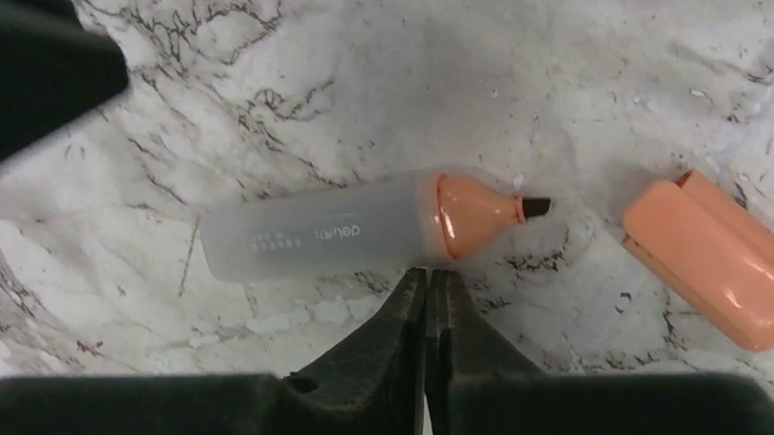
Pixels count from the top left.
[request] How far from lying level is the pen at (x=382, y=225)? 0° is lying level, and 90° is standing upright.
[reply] 2 degrees
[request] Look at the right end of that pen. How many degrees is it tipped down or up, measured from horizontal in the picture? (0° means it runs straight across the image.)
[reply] up by 8 degrees
